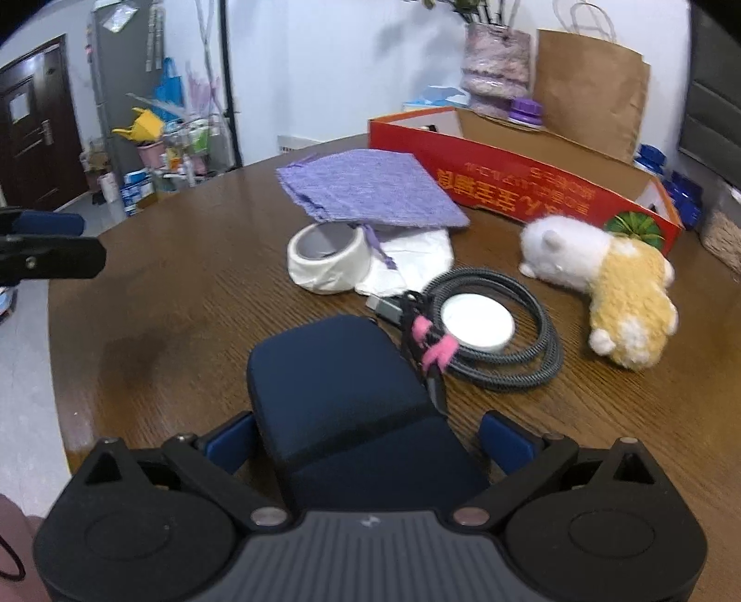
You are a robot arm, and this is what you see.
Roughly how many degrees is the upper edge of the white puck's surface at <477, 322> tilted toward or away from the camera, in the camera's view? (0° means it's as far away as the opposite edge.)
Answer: Away by 45°
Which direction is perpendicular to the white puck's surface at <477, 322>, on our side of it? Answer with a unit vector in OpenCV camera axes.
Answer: [0.01, -0.73, -0.68]
